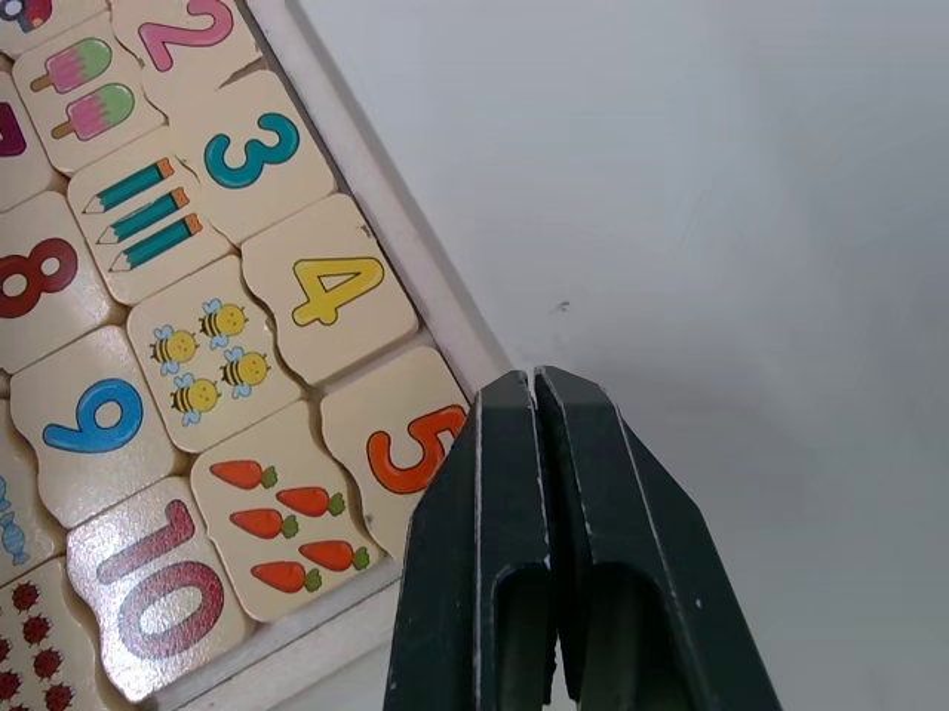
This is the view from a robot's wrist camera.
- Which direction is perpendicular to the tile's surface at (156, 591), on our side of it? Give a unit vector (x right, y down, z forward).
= (-0.04, -0.19, -0.98)
